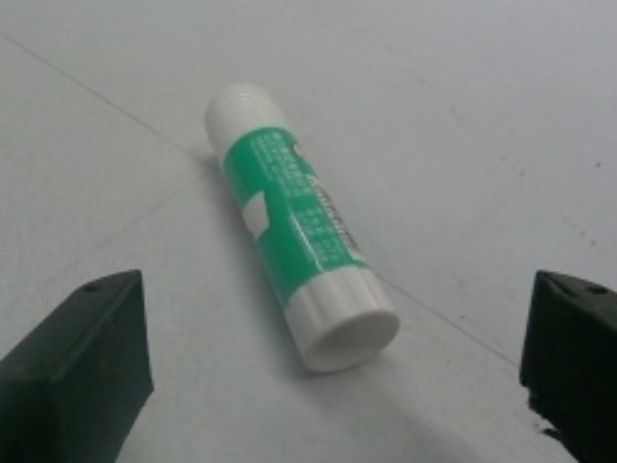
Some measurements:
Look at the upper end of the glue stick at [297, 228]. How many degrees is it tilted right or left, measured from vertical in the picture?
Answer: 27 degrees left
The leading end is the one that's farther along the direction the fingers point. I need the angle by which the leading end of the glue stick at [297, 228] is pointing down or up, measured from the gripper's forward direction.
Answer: 37 degrees up
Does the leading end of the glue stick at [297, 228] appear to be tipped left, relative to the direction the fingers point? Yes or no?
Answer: yes
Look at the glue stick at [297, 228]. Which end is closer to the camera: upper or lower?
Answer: lower
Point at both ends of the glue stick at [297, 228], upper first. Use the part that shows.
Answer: [225, 91] and [366, 361]
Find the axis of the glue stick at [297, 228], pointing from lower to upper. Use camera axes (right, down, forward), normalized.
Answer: (-0.38, -0.72, 0.58)
